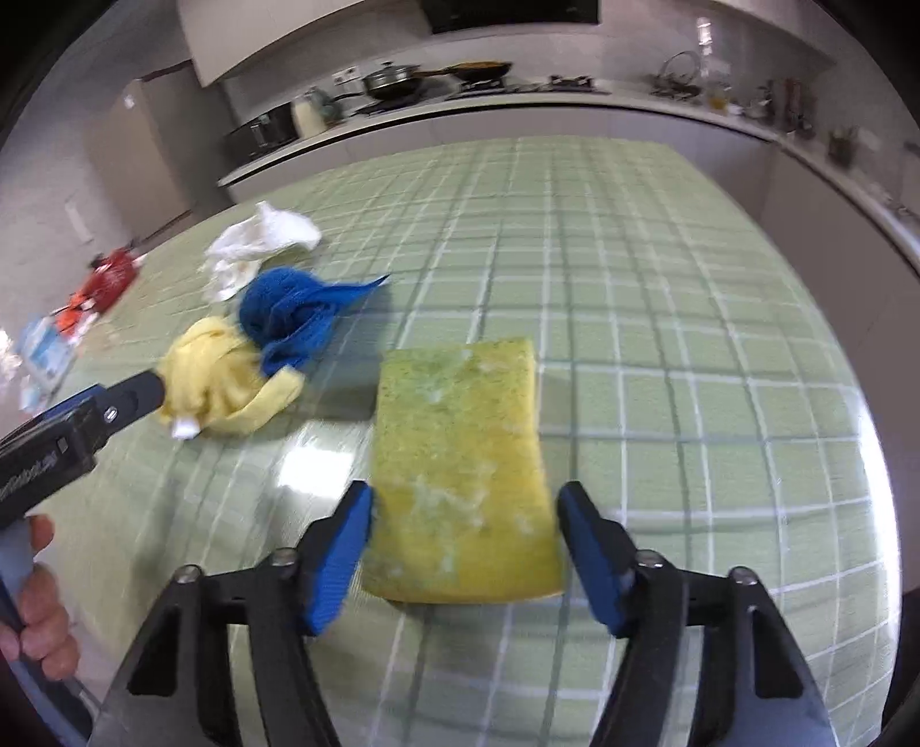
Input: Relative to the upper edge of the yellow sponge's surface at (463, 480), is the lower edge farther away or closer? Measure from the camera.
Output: Closer
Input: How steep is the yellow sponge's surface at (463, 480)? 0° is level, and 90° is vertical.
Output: 5 degrees
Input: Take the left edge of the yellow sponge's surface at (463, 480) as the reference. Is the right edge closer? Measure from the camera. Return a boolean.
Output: True
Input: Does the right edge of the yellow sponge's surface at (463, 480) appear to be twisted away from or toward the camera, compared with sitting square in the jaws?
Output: Toward
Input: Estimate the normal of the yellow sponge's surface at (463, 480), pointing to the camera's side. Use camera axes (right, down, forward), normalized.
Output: [-0.20, -0.55, -0.81]
